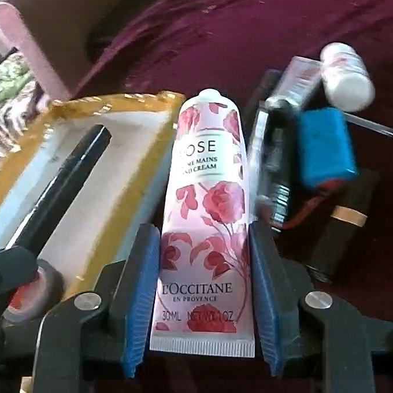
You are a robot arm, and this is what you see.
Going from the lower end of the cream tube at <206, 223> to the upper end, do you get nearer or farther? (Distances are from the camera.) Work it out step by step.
Ends: upper <207, 89>; lower <204, 357>
Axis, lower to upper (right, down, forward): x=0.02, y=-0.94, z=0.35
Result: Farther.
